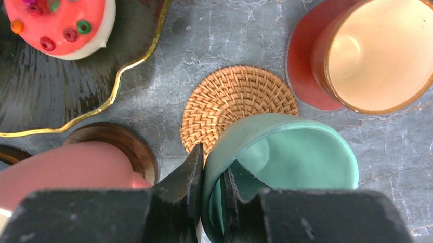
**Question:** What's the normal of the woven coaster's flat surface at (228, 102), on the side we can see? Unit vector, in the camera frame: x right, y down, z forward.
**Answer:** (-0.01, 0.24, -0.97)

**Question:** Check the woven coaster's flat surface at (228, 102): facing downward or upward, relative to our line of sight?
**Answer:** down

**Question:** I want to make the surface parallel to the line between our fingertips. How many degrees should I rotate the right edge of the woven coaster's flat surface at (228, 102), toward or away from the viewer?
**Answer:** turn it 1° away from the viewer

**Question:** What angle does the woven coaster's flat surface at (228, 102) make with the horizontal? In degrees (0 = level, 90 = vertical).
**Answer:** 2°

